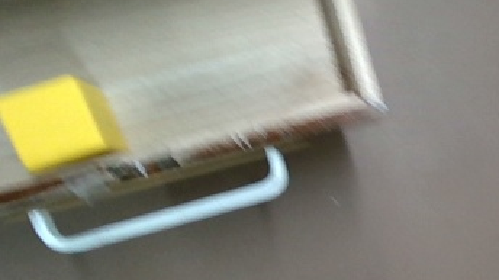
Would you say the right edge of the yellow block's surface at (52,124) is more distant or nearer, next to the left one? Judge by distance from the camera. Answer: nearer
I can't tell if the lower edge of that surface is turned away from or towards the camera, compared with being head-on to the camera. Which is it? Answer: towards
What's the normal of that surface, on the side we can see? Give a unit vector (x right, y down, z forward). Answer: x=-0.09, y=-0.14, z=-0.99
